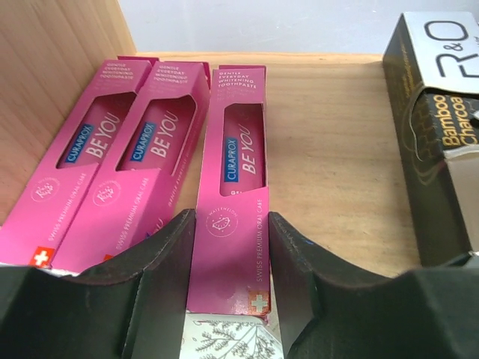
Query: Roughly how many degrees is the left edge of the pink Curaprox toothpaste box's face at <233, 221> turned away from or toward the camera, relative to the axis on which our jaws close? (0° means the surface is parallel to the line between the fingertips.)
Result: 4° away from the camera
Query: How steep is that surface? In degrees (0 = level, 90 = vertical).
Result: 0°
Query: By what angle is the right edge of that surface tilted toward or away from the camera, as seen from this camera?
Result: 5° toward the camera
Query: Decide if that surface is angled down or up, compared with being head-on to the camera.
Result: up
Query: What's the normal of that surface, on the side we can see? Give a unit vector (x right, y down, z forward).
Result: (-0.06, -0.54, -0.84)
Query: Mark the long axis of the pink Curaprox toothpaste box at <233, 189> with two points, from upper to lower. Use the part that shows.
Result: <236, 65> and <230, 315>
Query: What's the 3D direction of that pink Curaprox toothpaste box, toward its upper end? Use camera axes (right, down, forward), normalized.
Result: (0.01, -0.82, 0.57)
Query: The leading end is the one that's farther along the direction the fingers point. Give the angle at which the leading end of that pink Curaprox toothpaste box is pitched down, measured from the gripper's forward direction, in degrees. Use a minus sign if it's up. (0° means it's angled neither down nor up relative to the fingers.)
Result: -6
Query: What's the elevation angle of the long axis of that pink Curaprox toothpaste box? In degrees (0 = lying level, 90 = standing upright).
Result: 2°
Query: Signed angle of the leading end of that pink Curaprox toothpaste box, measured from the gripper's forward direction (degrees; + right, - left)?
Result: 1
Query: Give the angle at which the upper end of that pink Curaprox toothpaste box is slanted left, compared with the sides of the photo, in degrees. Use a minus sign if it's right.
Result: -1
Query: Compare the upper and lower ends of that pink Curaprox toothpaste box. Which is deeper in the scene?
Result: the upper end
